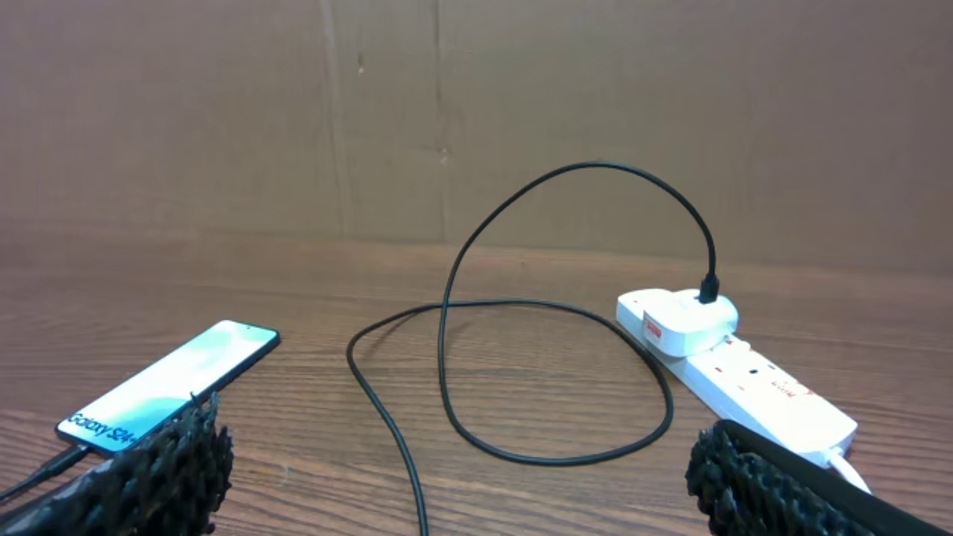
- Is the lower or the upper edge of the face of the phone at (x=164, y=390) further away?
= Upper
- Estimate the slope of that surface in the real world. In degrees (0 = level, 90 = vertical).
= 0°
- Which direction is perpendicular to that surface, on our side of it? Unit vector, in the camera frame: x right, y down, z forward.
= [-0.03, -0.90, -0.44]
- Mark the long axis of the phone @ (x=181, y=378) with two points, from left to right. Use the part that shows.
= (x=70, y=450) and (x=270, y=321)
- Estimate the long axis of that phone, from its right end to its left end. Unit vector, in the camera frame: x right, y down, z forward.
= [-0.43, 0.41, -0.81]
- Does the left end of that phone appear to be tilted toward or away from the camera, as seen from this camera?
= Toward
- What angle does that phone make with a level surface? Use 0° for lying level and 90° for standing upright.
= 0°
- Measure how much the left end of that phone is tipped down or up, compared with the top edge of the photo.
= 33° down
